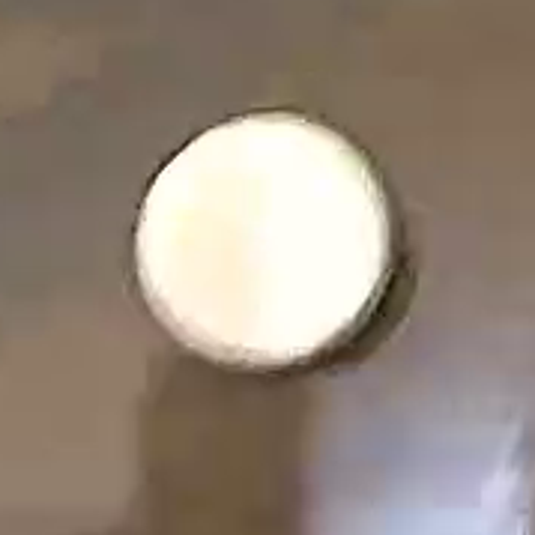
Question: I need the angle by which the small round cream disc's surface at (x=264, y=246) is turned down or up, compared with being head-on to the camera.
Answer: Up by 12°.

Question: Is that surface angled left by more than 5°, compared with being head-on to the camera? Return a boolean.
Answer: True

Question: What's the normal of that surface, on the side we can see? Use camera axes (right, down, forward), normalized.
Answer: (-0.22, -0.19, -0.95)

